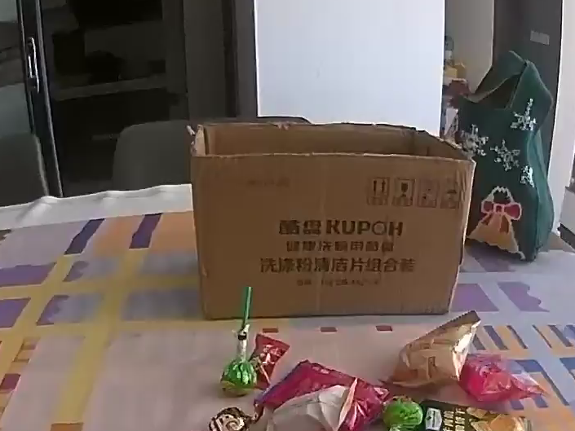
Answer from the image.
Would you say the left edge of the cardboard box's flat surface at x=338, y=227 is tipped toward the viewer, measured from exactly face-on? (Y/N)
Y
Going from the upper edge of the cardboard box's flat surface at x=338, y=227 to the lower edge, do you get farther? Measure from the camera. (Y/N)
Y
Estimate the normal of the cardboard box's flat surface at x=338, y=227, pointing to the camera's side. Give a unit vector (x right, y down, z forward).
(0.08, 0.36, -0.93)
